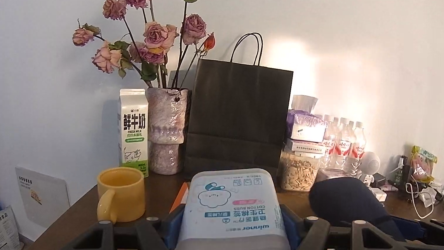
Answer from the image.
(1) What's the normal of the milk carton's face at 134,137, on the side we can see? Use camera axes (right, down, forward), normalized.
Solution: (0.57, 0.18, -0.80)
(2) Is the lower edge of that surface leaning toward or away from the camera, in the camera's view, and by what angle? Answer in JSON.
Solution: {"direction": "away", "degrees": 13}
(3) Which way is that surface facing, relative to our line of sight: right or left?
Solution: Right
